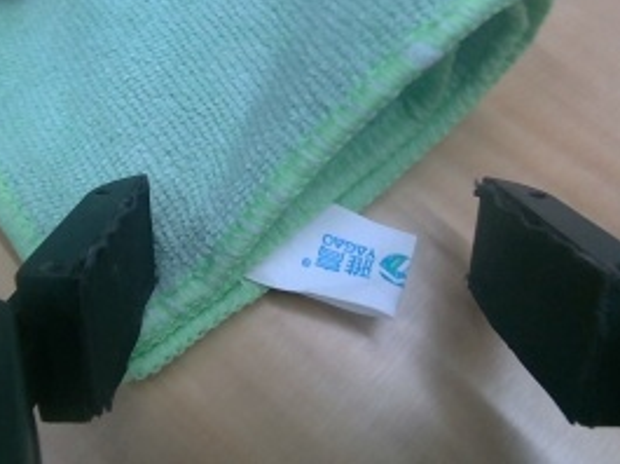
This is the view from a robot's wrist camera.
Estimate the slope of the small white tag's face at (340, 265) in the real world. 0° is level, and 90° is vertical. 1 degree.
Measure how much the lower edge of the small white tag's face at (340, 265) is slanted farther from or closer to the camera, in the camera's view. 14 degrees closer.
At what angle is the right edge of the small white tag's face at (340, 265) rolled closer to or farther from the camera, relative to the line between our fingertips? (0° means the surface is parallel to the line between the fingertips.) 3 degrees closer.
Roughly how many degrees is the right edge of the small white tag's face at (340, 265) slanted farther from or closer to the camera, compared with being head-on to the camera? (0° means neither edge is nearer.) 5 degrees farther.
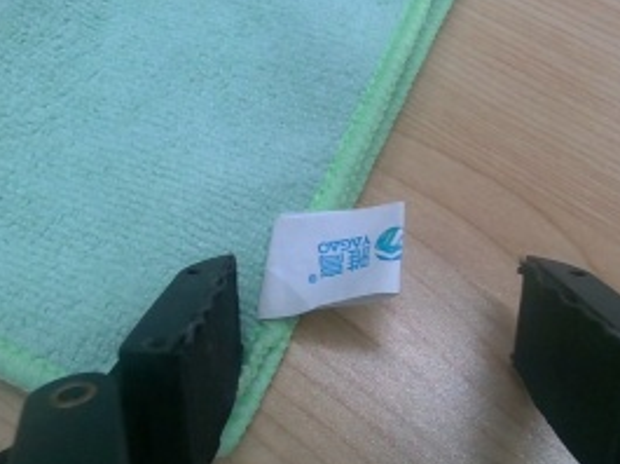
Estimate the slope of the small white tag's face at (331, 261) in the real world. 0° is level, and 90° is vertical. 19 degrees.
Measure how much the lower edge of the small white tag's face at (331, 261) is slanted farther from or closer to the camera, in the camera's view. 15 degrees closer.
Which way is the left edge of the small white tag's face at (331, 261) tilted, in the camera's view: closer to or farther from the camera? Farther.
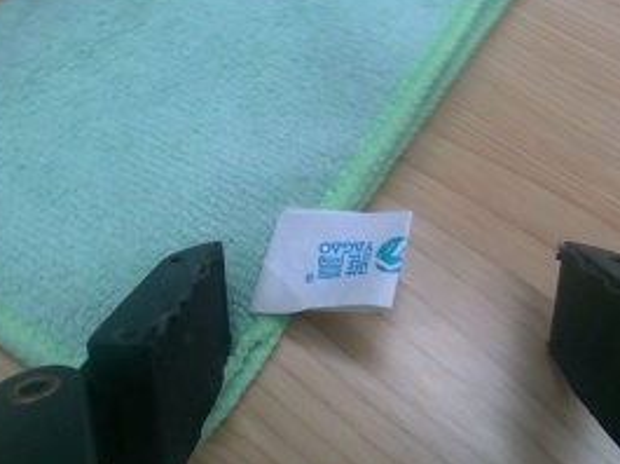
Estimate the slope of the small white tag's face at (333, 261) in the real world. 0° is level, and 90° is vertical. 13 degrees.
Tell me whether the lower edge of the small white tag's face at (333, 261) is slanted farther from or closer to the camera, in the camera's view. Closer.
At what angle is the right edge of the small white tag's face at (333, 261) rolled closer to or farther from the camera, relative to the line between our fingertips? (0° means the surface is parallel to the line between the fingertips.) 14 degrees closer.
